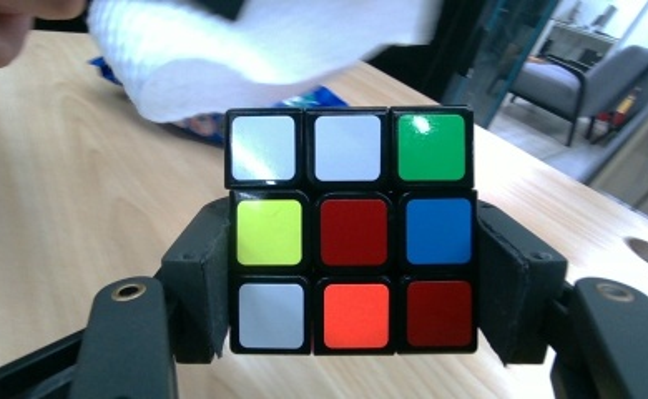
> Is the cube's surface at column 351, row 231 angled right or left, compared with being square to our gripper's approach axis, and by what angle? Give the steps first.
Normal (right, down, forward): [-0.01, -0.02, -1.00]
Fingers: [-0.03, -0.31, 0.95]
Result: Left by 3°.
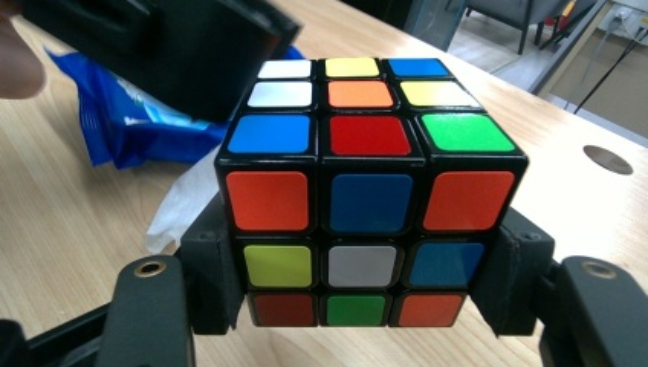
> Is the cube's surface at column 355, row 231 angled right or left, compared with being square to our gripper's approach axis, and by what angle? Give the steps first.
Normal (right, down, forward): [0.01, 0.58, -0.82]
Fingers: [-0.01, -0.31, 0.95]
Result: 0°.
